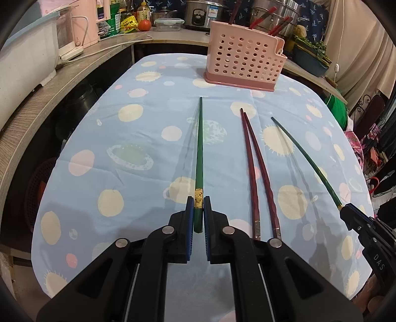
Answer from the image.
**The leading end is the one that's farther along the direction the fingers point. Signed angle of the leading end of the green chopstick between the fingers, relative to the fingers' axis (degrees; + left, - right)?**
-2

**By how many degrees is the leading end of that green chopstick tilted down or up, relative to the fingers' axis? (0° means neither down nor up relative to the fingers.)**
up by 27°

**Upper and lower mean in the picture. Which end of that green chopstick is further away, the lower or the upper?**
upper

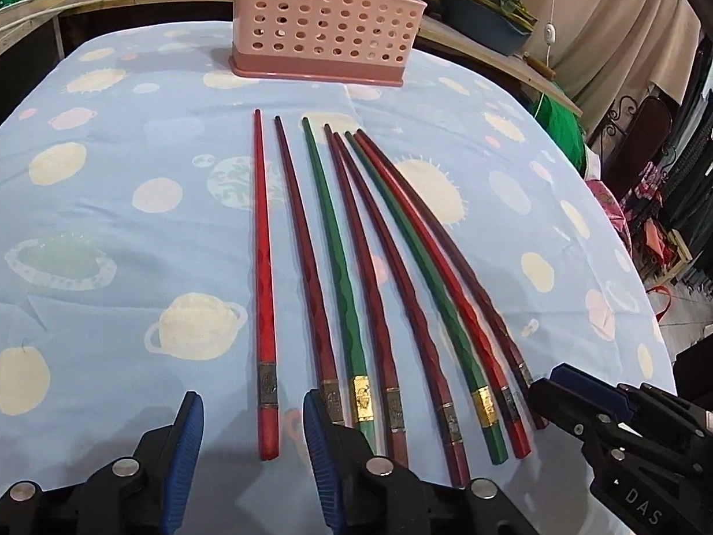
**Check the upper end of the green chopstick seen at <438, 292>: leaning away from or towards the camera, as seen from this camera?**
away

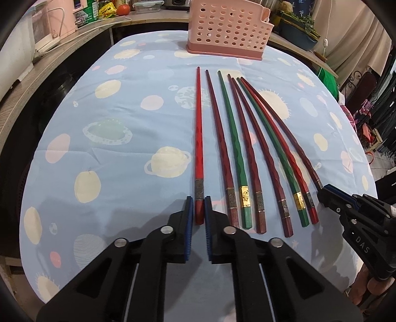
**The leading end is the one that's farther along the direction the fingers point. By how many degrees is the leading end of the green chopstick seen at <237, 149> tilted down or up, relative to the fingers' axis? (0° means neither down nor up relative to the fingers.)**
up by 48°

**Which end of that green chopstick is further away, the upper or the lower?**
upper

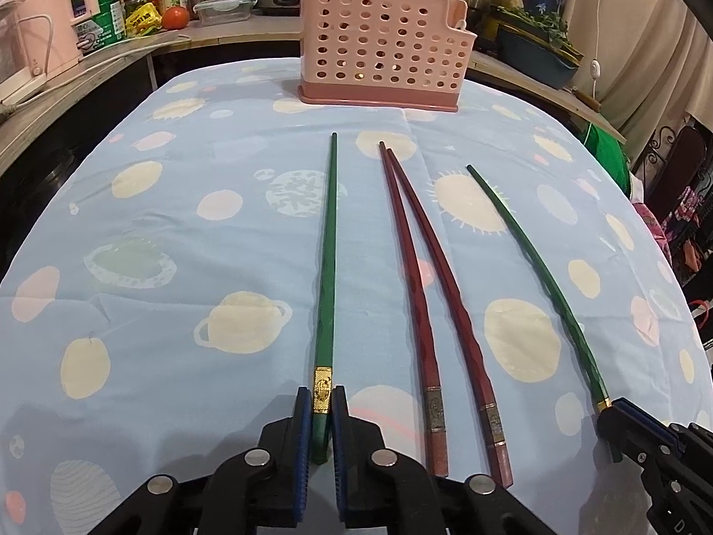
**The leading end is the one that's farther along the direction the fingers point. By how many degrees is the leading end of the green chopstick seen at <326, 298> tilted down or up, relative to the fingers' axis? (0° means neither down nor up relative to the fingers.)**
up by 43°

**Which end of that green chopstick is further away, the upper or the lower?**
upper

